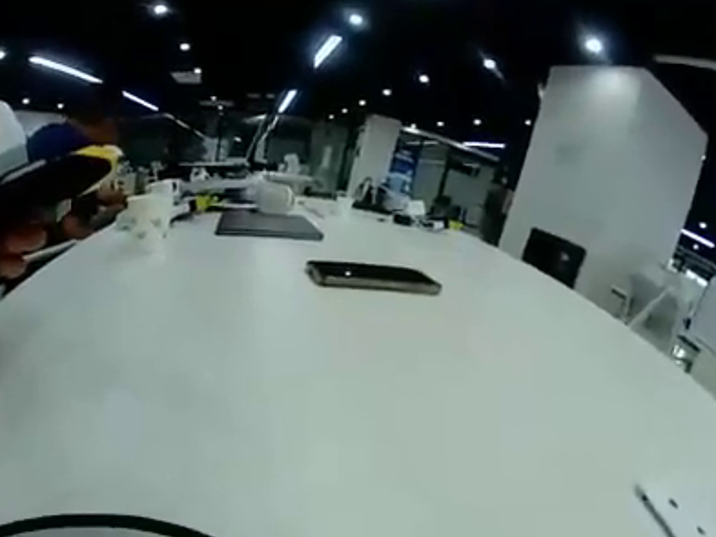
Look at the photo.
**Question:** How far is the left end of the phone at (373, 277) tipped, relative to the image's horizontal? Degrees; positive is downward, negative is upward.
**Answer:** -5

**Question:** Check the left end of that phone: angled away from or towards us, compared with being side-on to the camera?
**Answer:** Towards

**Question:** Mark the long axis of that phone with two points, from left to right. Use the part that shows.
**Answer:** (306, 272) and (440, 285)

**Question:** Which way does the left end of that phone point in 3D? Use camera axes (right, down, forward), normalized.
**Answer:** x=-0.93, y=-0.09, z=-0.36

